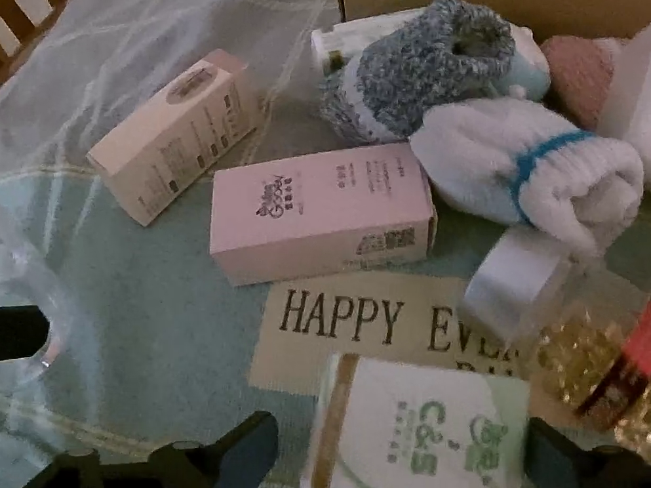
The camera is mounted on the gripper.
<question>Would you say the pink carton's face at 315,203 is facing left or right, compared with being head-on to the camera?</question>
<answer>Left</answer>
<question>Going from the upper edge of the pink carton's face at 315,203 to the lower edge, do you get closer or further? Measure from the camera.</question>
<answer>Closer</answer>
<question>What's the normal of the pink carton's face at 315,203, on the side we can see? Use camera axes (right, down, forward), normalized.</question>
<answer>[-0.16, -0.50, -0.85]</answer>
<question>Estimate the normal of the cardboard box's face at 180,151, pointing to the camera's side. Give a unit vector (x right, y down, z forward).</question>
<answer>[0.75, 0.54, -0.38]</answer>
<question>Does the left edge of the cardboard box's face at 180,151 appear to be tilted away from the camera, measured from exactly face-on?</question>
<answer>No</answer>
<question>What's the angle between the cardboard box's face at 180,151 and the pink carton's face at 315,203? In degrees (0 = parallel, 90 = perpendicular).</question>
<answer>86 degrees</answer>
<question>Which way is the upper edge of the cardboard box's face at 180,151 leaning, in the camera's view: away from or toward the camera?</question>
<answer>Toward</answer>
